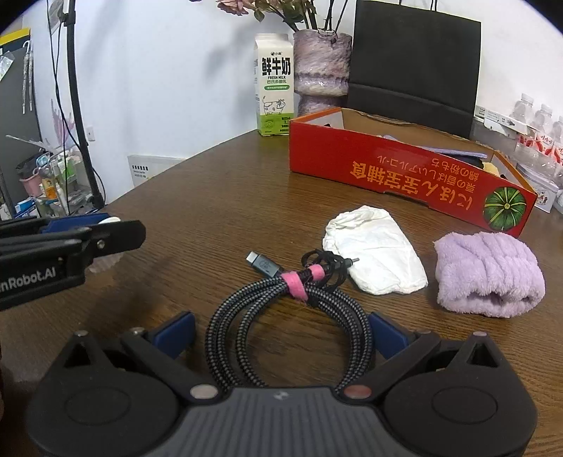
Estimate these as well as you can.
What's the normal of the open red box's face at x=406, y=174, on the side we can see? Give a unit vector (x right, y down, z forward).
[-0.47, 0.53, -0.70]
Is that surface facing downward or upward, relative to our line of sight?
Downward.
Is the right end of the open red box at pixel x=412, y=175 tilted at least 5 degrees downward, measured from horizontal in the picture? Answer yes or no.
Yes.
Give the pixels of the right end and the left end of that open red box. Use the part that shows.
x=530, y=223 and x=285, y=145
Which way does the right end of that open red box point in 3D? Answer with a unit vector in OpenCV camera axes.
[0.88, 0.28, -0.38]
